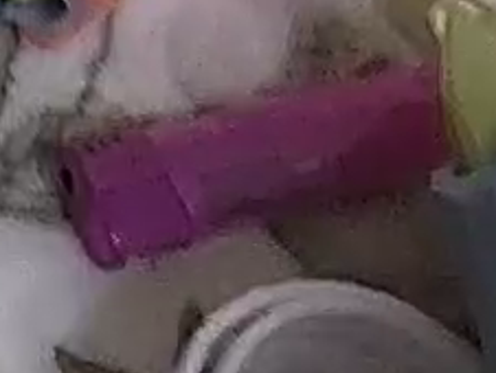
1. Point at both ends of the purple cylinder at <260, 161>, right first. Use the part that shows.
<454, 110> and <66, 216>
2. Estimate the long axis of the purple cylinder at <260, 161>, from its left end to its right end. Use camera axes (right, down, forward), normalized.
[0.82, -0.24, 0.52]
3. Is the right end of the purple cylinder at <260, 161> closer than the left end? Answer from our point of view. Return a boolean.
false
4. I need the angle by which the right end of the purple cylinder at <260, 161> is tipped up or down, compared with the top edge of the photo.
15° up
